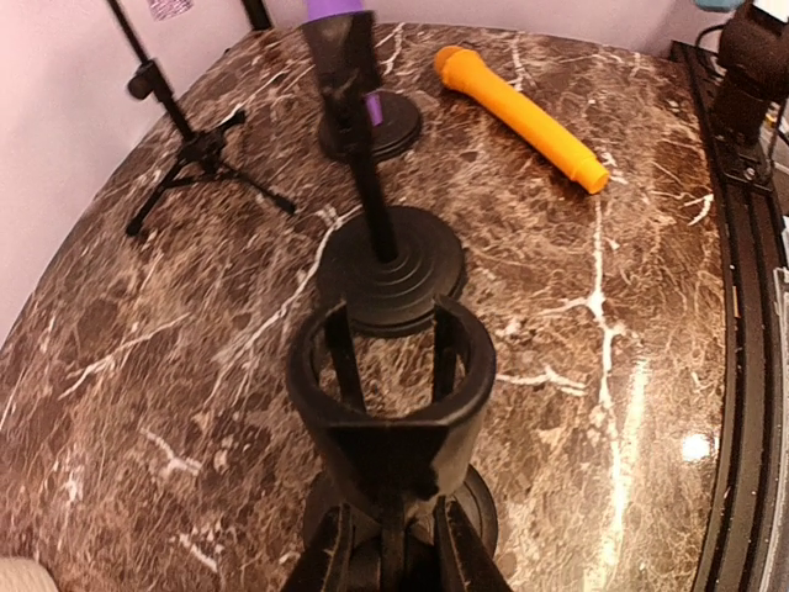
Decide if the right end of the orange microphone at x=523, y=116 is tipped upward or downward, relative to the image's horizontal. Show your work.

Ends: right x=603, y=187; left x=437, y=53
Result: down

